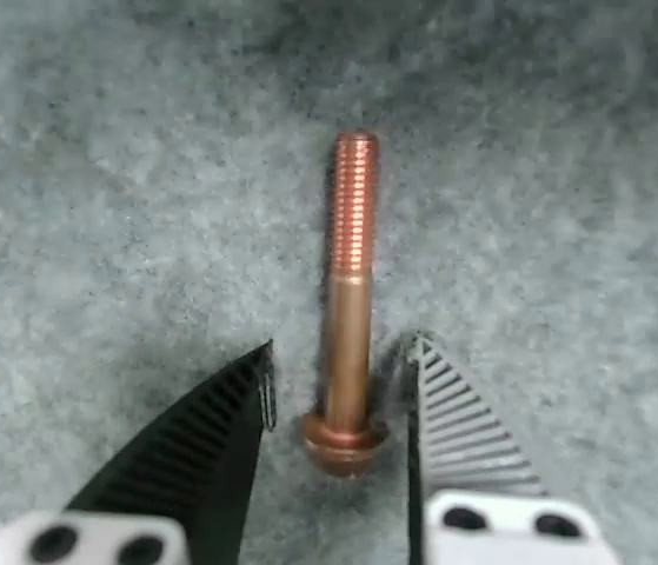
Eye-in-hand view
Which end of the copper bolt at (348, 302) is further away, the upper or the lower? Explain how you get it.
Ends: upper (358, 132); lower (340, 476)
Axis, lower to upper (right, down, forward): x=0.04, y=-0.97, z=-0.22
Result: Lower.
